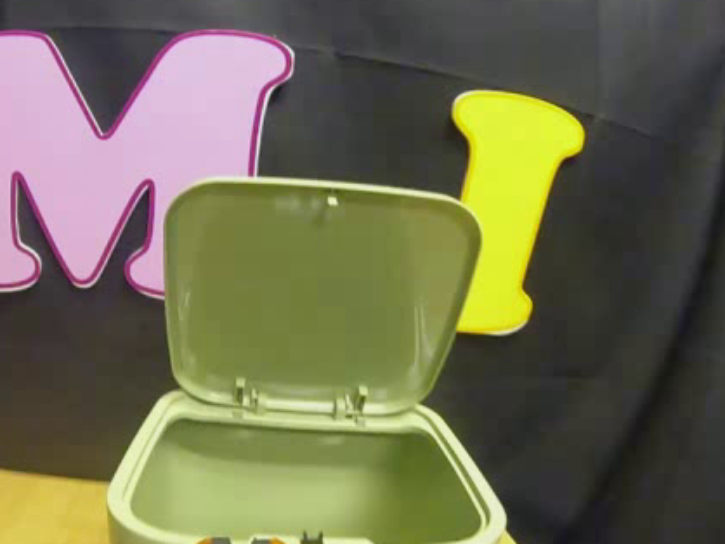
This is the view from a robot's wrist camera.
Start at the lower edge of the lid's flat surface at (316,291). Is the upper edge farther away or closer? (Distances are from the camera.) closer
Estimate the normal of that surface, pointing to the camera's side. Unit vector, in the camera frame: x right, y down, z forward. (0.11, 0.46, -0.88)
